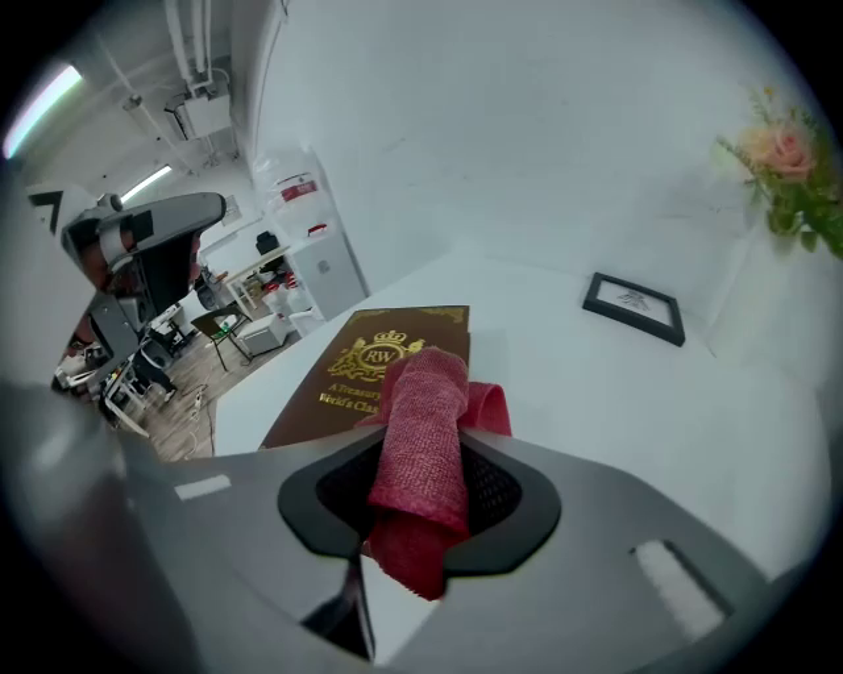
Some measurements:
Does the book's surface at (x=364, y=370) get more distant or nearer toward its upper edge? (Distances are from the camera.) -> More distant
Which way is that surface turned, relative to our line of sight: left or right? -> Left
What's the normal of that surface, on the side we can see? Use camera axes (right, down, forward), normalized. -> [-0.22, -0.74, -0.64]
